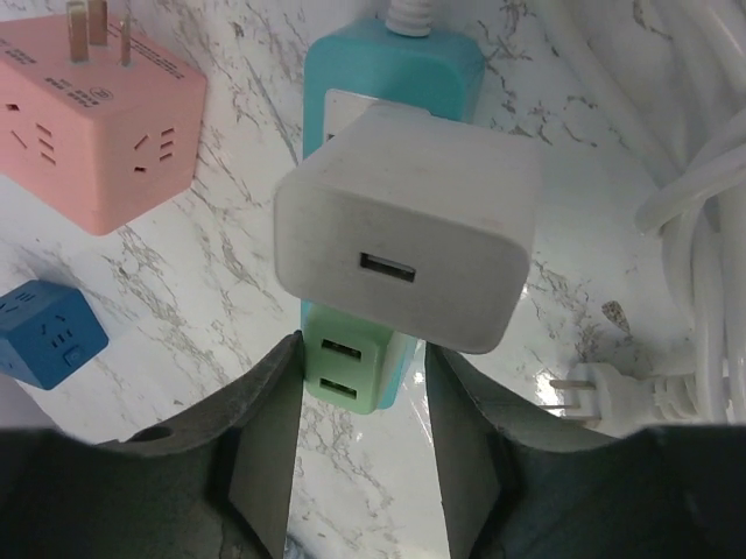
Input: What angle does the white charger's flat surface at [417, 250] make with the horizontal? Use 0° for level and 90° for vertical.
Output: 8°.
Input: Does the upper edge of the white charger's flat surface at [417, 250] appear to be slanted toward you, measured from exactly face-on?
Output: Yes.
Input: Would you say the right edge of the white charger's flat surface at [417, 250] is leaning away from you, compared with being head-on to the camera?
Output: No.
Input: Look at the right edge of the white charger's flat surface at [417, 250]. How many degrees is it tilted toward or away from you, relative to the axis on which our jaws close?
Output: Toward by 18°.
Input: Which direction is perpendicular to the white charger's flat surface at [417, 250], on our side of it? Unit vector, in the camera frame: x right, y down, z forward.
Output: (-0.30, 0.53, -0.79)
